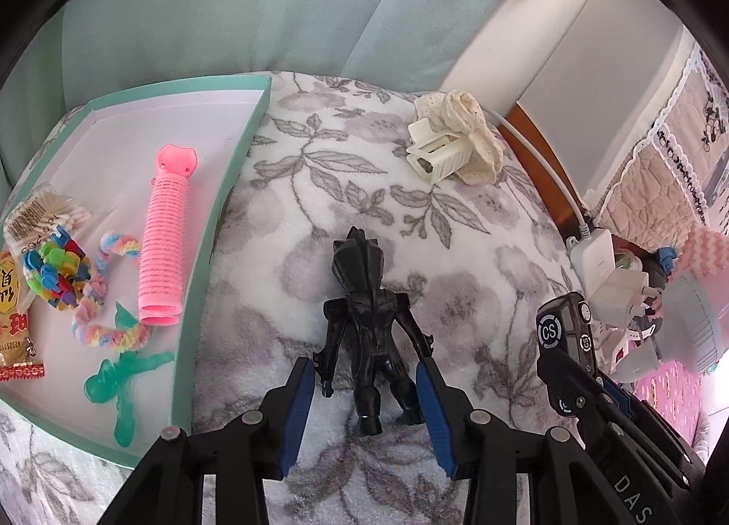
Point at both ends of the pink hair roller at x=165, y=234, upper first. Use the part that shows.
x=179, y=145 and x=164, y=325
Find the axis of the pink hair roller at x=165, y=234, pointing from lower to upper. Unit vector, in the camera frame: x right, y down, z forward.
[-0.31, -0.84, 0.43]
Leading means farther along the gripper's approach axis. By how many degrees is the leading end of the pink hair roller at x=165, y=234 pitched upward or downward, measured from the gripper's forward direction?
53° up.
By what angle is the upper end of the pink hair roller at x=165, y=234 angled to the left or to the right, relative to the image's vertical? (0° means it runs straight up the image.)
5° right.
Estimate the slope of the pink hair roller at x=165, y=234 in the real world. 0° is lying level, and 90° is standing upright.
1°.
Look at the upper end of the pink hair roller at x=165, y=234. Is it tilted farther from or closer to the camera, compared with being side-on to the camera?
Farther.
